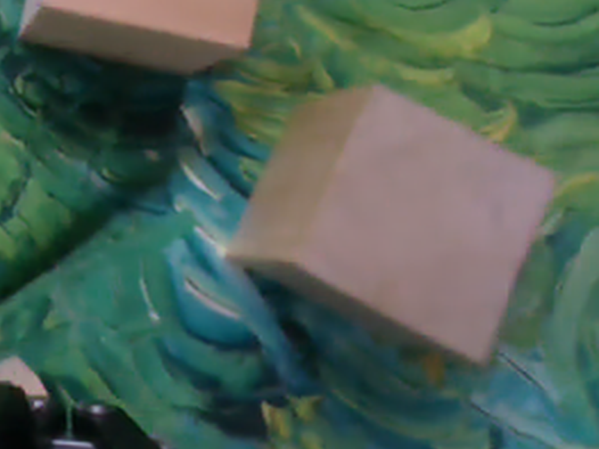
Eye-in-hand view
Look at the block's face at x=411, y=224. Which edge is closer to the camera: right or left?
the left edge

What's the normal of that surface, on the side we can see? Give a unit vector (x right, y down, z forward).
[0.36, -0.01, -0.93]

